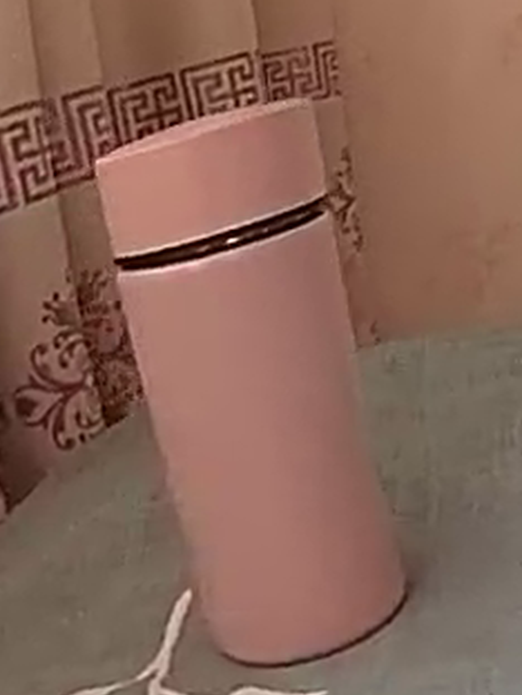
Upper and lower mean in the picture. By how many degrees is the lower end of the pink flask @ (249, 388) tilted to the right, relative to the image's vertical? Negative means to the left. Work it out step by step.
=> Ends: lower (313, 657); upper (201, 118)
Result: 12
